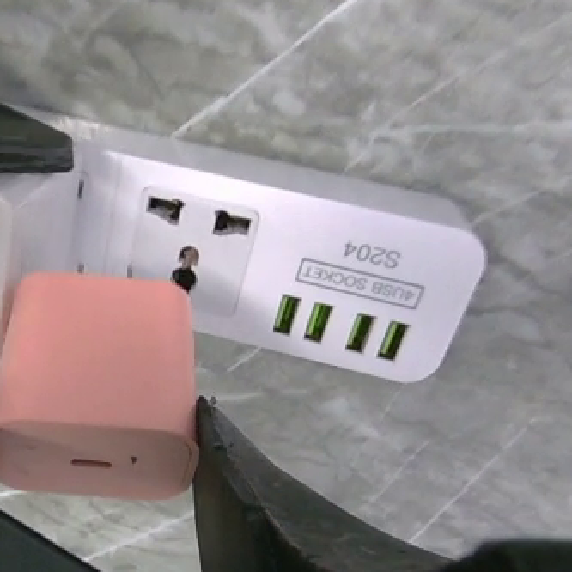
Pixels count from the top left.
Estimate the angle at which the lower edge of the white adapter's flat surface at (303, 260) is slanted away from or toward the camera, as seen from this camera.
21 deg away
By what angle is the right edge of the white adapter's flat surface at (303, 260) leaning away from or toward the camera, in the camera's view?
2 deg away
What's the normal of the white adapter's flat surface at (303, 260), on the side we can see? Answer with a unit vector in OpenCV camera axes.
(0.02, 0.39, -0.92)
